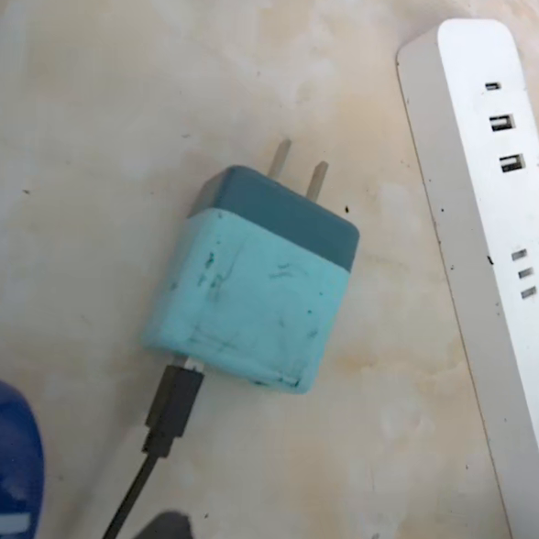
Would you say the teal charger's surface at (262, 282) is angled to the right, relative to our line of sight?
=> yes
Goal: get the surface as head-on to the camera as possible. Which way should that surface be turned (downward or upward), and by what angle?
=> turn it downward by 4 deg
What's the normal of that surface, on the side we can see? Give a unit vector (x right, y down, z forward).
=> [0.39, -0.08, -0.92]
